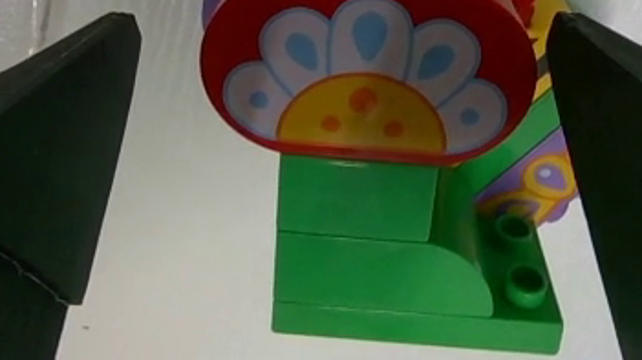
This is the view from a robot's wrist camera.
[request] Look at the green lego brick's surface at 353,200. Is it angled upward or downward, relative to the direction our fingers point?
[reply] upward
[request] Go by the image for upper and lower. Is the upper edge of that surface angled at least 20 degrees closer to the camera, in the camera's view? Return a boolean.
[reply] true
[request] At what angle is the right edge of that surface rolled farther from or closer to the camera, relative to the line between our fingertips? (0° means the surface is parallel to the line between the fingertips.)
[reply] closer to the camera by 2 degrees
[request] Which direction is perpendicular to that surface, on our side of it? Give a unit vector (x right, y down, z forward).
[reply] [-0.07, 0.60, -0.79]
